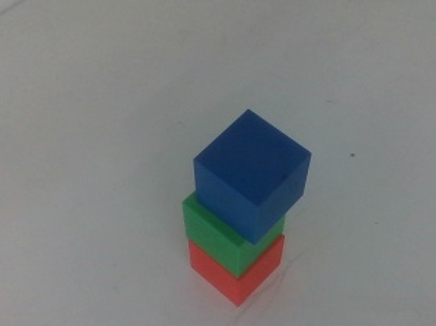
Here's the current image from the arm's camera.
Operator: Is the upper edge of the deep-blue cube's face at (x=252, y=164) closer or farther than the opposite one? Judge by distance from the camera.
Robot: Farther.
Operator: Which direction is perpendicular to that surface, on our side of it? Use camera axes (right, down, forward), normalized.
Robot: [-0.04, -0.52, -0.85]
